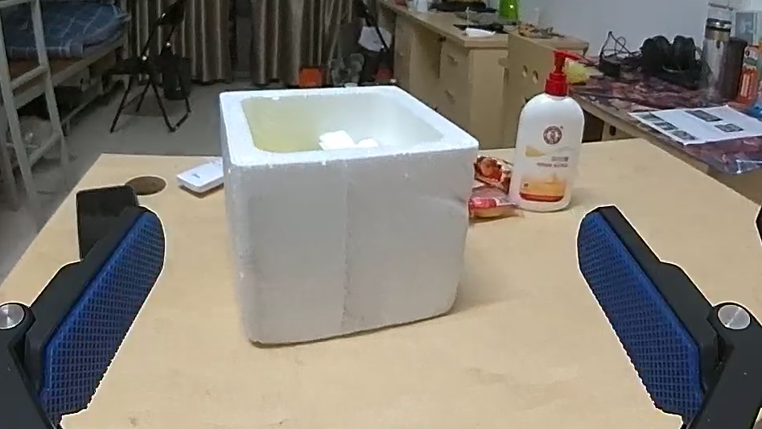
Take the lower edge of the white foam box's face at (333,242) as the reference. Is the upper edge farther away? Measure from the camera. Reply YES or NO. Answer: NO
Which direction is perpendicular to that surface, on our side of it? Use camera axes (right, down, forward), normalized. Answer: (0.20, 0.49, -0.85)
